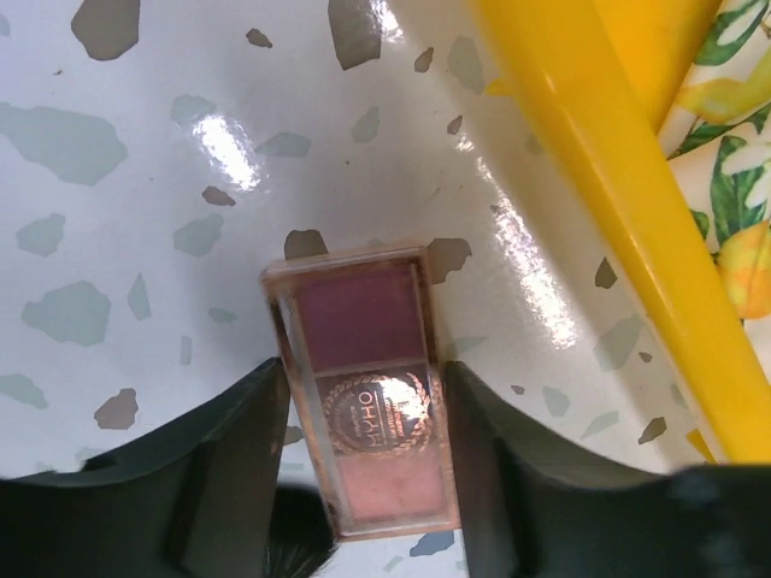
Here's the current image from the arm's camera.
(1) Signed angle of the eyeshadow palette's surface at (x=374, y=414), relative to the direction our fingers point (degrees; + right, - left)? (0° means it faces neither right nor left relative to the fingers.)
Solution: -2
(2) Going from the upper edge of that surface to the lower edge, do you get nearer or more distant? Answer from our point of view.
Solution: More distant
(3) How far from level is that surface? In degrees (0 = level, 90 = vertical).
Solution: 2 degrees
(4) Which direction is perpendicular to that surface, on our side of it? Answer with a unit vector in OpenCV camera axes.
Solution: x=-0.04, y=0.35, z=-0.93
